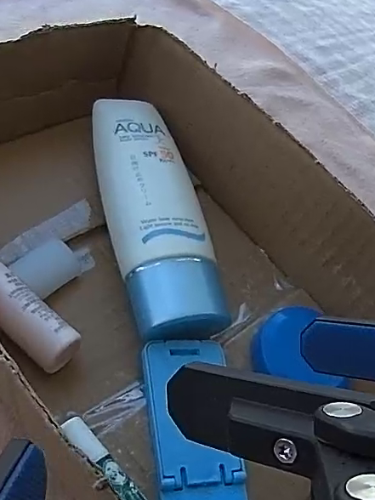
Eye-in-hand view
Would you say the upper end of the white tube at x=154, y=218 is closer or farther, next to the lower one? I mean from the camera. farther
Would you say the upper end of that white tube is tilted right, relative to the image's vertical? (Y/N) N
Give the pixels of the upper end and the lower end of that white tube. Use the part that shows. x=120, y=93 and x=190, y=343
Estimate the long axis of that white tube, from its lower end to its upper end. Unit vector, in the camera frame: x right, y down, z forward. x=-0.25, y=-0.84, z=0.49
